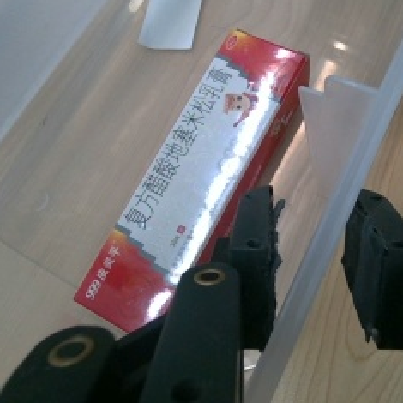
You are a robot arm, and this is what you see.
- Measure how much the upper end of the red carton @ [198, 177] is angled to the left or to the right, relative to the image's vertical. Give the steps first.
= Ends: upper [286, 41]; lower [107, 320]
Result: Right by 33°
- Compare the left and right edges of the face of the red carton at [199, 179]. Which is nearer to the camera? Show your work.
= Normal (right, down, forward): x=-0.26, y=-0.23, z=-0.94
Result: Right
